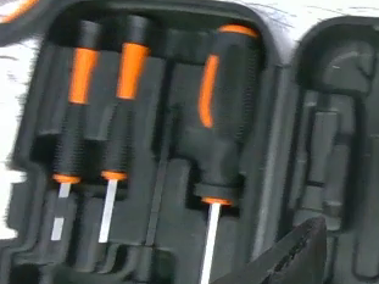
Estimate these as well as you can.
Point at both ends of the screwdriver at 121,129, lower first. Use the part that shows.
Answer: 102,243 and 140,16
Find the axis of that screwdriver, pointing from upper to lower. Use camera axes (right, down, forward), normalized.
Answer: x=-0.16, y=0.99, z=-0.02
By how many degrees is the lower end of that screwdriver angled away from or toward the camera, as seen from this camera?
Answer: 1 degree toward
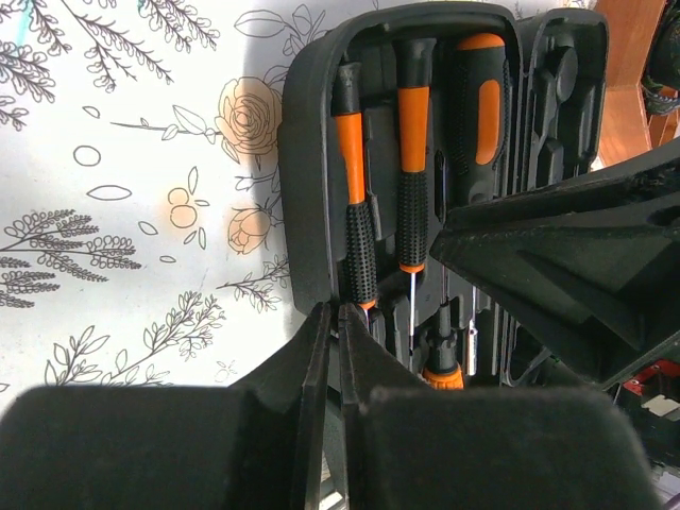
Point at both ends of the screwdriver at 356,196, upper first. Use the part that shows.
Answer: 345,63 and 367,320
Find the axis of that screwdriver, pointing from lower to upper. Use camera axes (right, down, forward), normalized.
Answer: x=-0.10, y=-0.93, z=-0.35
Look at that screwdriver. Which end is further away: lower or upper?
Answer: Lower
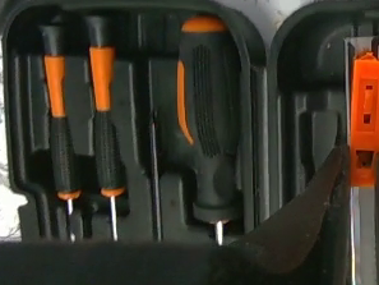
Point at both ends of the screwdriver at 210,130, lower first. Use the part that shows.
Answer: 220,244 and 201,17
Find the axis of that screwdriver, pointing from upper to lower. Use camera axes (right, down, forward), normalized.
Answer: x=0.10, y=0.93, z=0.34
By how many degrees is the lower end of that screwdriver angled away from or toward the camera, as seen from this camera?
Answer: 20 degrees away
